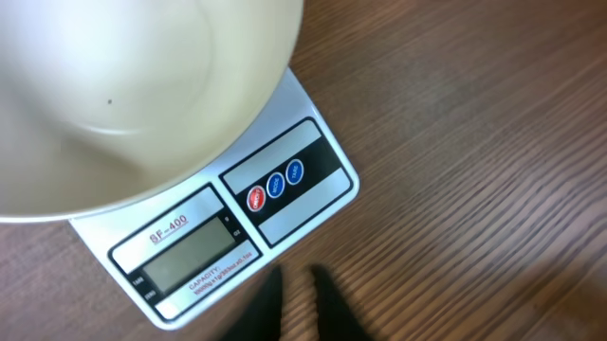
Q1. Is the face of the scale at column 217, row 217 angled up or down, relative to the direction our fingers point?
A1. Up

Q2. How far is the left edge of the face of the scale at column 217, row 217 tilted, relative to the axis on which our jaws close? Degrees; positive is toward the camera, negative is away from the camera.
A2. 15

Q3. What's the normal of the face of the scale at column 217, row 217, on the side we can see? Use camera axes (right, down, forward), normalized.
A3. [0.25, 0.05, -0.97]

